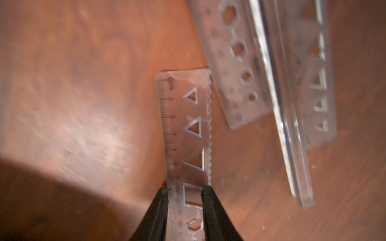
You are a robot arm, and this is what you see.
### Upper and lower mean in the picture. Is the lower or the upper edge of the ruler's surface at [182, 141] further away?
The lower edge

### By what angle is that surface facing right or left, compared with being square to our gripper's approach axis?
Right by 9°

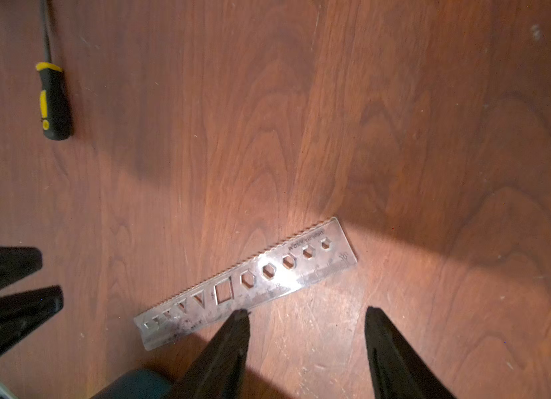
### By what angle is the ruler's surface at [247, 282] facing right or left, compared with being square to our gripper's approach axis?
Left by 18°

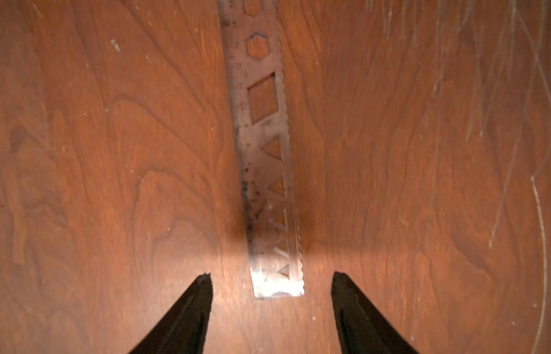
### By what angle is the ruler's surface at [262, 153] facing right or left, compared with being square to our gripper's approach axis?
Right by 2°

